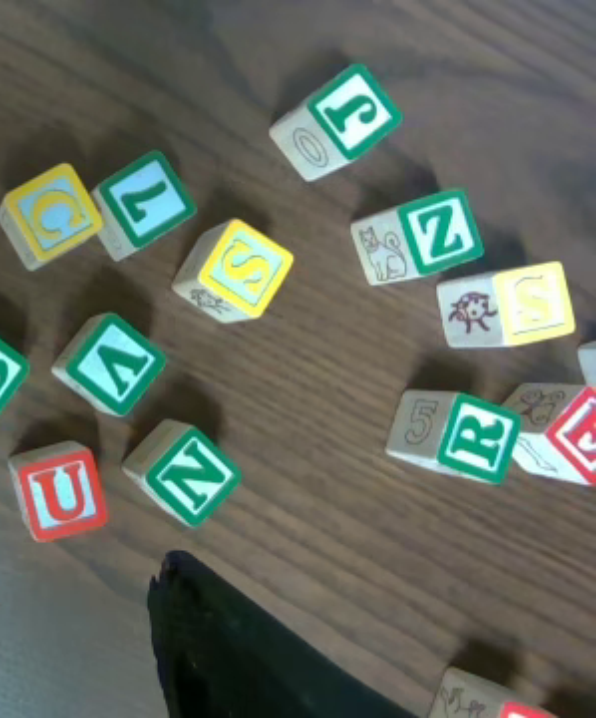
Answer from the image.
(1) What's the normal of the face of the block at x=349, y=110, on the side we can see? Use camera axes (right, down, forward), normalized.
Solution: (0.45, 0.01, -0.89)
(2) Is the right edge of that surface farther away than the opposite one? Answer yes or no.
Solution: yes
